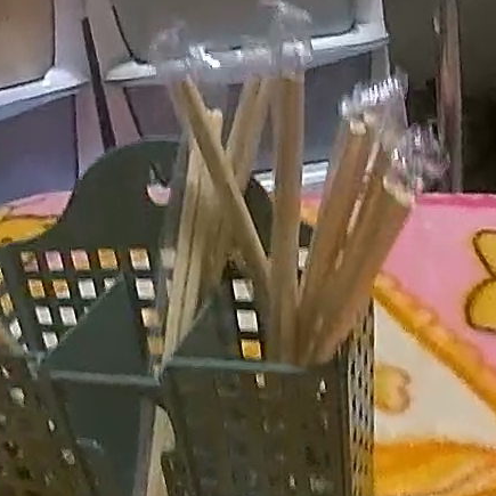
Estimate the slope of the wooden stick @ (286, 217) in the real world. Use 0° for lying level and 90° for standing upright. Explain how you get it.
Ends: upper (288, 74); lower (282, 362)
Axis, lower to upper (right, down, forward): [0.00, -0.92, -0.39]
Up: [-0.13, -0.91, -0.40]
Result: 83°
